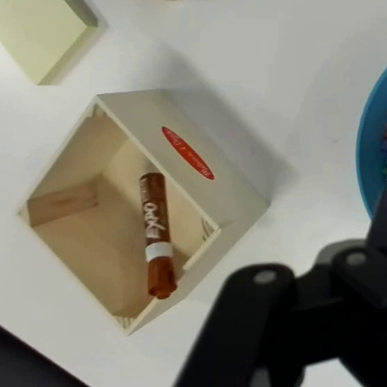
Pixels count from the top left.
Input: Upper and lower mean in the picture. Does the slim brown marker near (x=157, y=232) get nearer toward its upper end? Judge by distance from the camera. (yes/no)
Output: No
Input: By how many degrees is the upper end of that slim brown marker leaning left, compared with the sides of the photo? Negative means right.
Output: 5
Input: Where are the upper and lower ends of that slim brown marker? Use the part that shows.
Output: (x=151, y=168) and (x=162, y=299)
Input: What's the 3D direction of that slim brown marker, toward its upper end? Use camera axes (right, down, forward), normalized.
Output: [-0.12, -0.78, 0.62]
